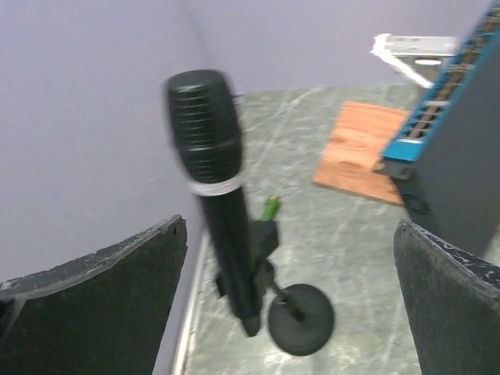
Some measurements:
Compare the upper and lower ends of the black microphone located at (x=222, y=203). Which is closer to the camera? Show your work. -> Ends: lower (x=251, y=336); upper (x=193, y=70)
Axis, upper to lower (right, down, forward): (0.13, 0.82, 0.56)
Result: Upper.
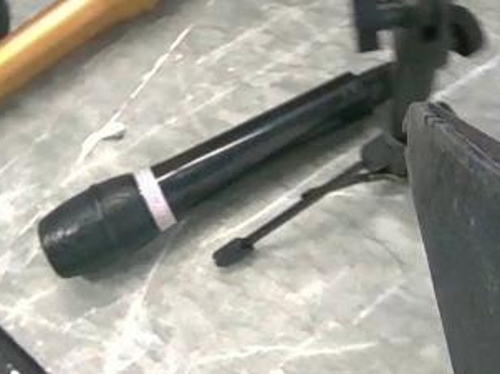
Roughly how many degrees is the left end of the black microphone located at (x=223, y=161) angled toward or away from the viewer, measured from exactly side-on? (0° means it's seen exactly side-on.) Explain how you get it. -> Ends: left (x=45, y=254); right (x=395, y=72)
Axis, right to left (right, down, forward): (-0.88, 0.46, -0.08)
Result: 4 degrees toward.
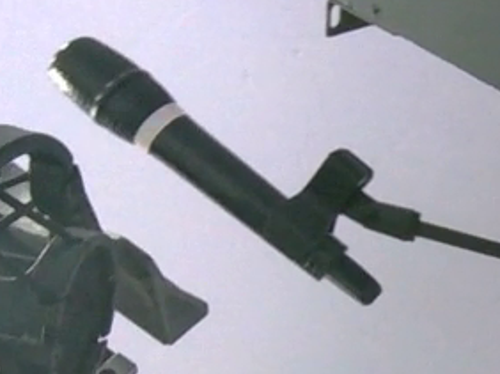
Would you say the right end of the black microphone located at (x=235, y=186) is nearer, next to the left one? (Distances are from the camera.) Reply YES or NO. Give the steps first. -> Ends: right (x=377, y=296); left (x=60, y=51)
Axis, left to right (right, down, forward): (0.75, 0.63, -0.19)
Result: YES
